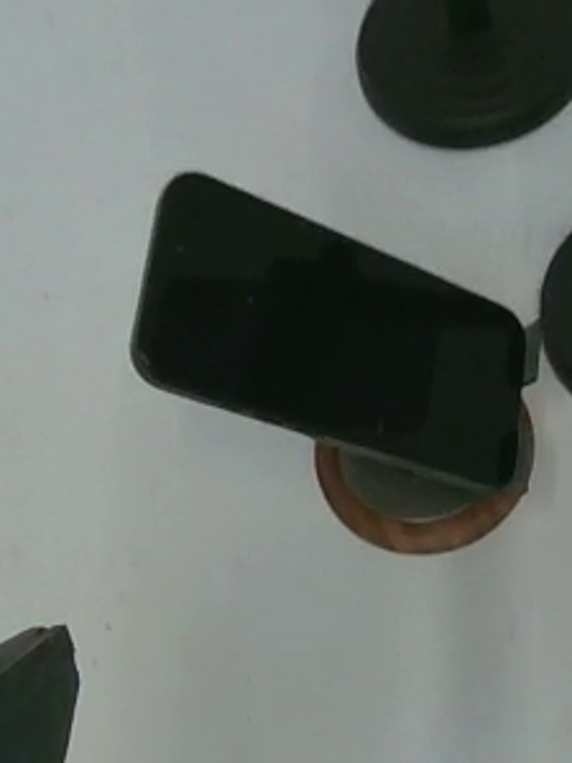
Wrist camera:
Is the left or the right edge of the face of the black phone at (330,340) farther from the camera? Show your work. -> Normal (right, down, forward): (0.52, -0.26, -0.81)
Result: the right edge
